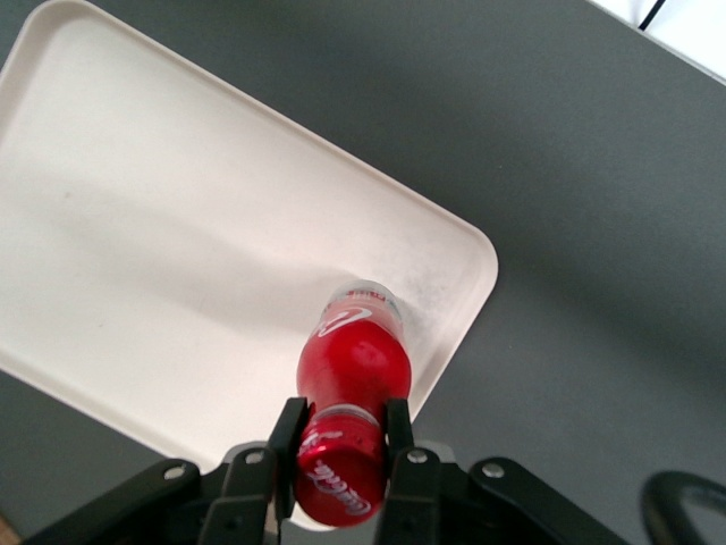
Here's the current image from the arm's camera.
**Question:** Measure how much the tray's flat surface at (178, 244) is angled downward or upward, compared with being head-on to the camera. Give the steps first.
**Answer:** Normal (right, down, forward): (0.01, 0.10, -1.00)
Result: downward by 2°

